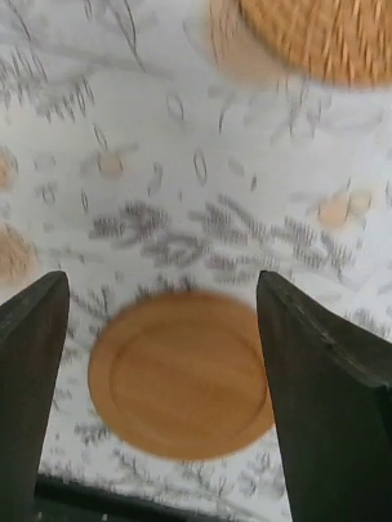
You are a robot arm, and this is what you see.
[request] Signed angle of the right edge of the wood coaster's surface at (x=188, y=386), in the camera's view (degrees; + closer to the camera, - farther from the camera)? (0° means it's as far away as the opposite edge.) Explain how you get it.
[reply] Normal (right, down, forward): (-0.01, 0.45, -0.89)
Result: 2
